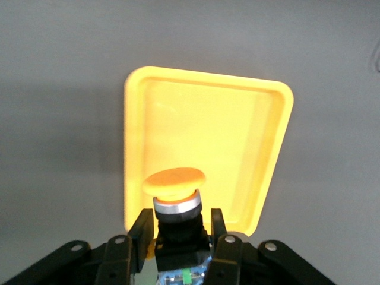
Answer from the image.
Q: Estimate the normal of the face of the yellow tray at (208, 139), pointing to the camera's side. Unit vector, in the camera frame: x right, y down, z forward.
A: (0.09, 0.40, -0.91)
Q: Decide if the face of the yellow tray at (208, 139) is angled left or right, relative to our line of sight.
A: right
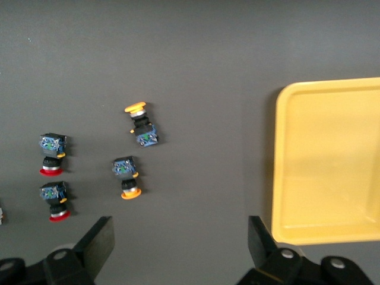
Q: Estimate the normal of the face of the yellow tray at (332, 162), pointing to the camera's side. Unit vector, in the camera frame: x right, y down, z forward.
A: (0.00, 0.28, -0.96)
